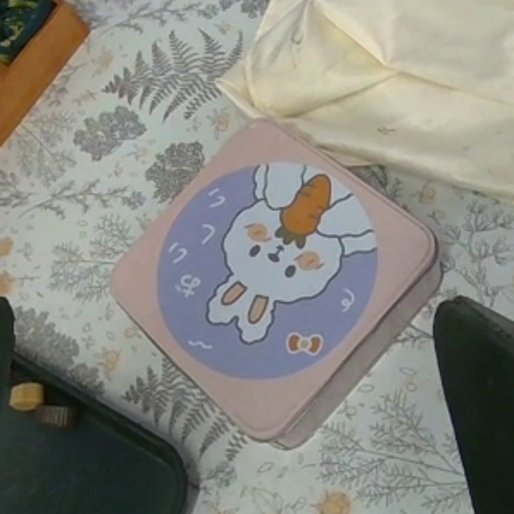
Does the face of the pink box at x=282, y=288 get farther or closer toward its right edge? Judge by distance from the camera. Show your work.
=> Normal (right, down, forward): x=-0.30, y=-0.35, z=-0.89
Result: Closer.
